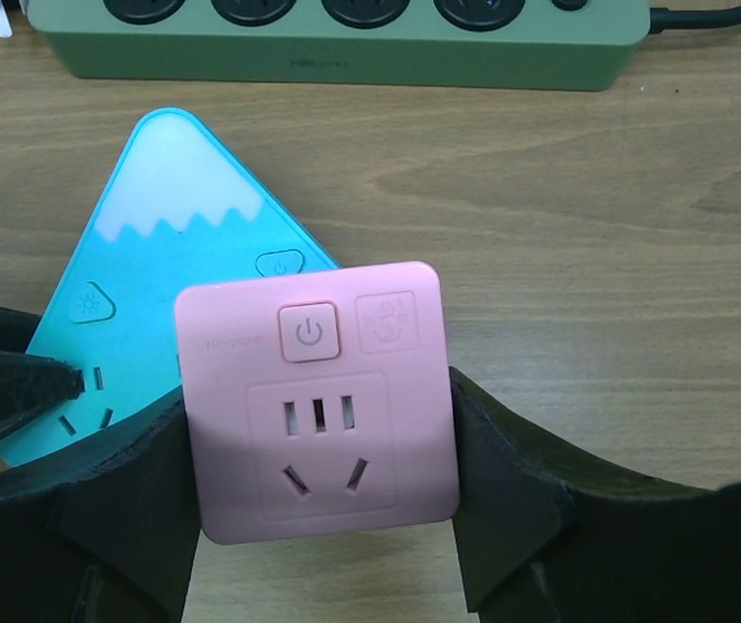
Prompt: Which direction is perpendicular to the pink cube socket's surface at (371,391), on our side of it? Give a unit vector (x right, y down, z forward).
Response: [0.03, 0.02, -1.00]

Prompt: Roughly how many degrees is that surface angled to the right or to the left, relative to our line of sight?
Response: 2 degrees to the right

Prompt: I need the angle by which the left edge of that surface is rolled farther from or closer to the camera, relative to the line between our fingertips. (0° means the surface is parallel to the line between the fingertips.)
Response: 1 degree farther from the camera

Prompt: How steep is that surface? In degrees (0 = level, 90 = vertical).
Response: 11 degrees

